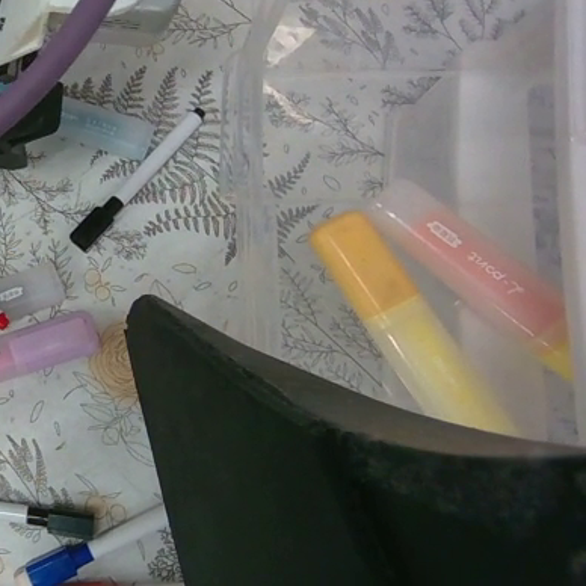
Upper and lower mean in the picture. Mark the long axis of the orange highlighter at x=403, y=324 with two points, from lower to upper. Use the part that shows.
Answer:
x=490, y=445 and x=329, y=220
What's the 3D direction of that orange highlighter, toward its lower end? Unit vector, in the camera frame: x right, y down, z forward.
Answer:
[0.51, 0.86, 0.02]
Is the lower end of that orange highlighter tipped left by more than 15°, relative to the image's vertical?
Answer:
no
